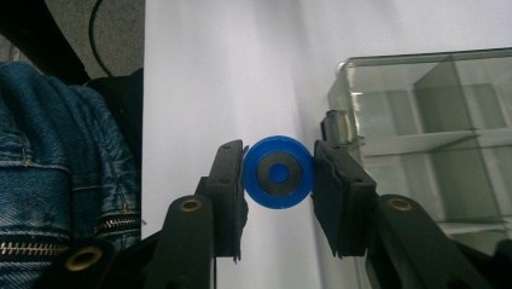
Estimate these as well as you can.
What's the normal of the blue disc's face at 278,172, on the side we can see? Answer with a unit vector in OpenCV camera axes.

x=-0.04, y=0.08, z=-1.00

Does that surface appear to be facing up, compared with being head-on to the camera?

no

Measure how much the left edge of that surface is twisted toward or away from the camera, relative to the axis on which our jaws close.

away by 3°

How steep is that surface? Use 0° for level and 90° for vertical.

20°

